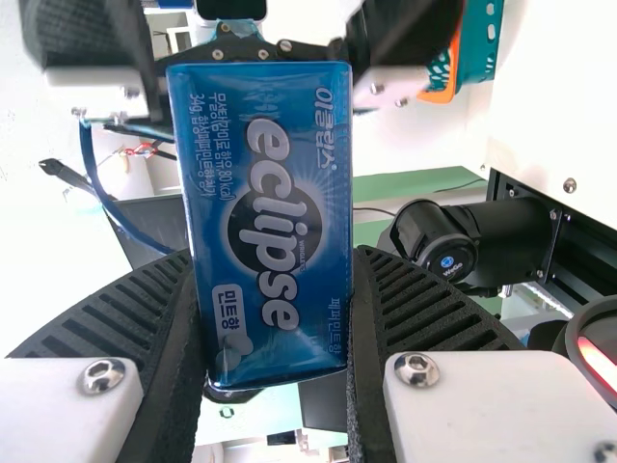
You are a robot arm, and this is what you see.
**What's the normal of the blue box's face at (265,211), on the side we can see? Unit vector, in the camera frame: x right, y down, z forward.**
x=0.16, y=0.26, z=-0.95

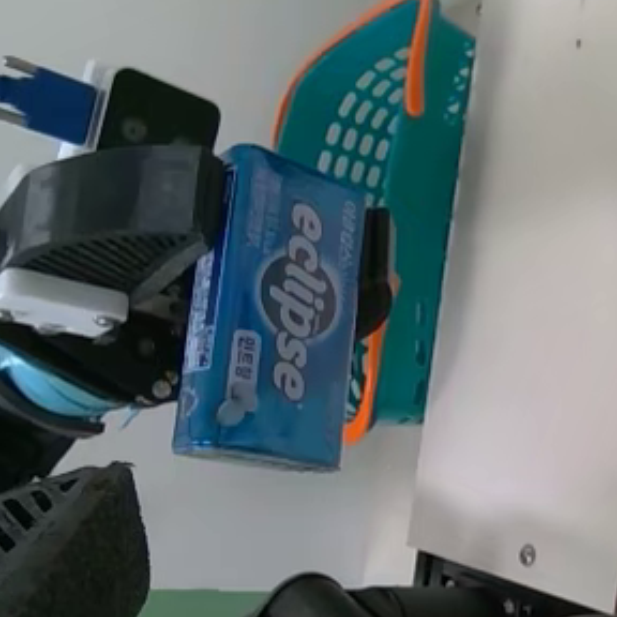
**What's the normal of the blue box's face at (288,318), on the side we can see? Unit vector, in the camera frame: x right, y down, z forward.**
x=0.51, y=-0.19, z=-0.84

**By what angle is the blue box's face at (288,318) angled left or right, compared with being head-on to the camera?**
30° right

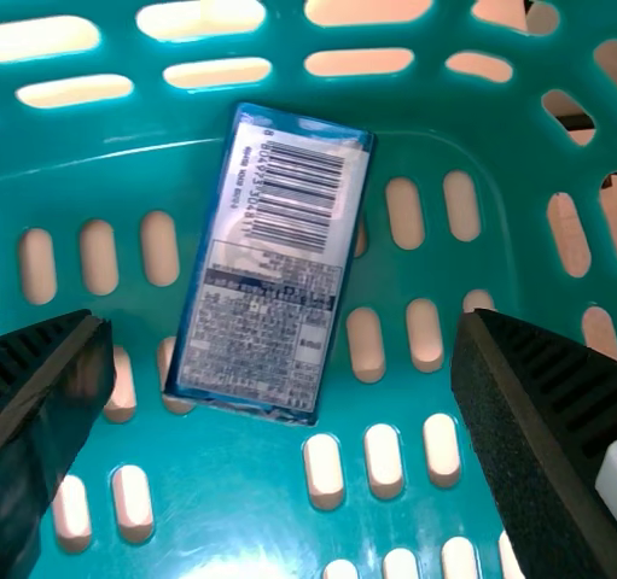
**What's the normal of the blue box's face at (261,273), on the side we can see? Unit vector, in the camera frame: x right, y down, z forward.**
x=0.00, y=-0.01, z=-1.00

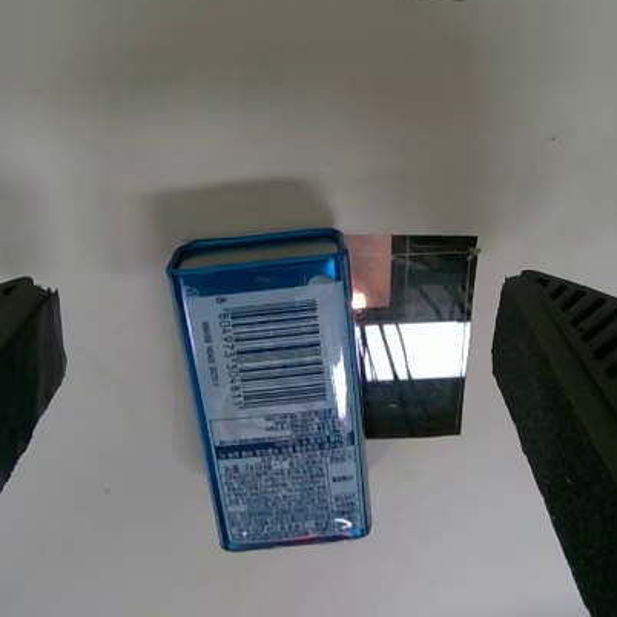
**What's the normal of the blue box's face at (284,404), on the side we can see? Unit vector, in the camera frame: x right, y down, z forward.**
x=0.03, y=0.43, z=-0.90

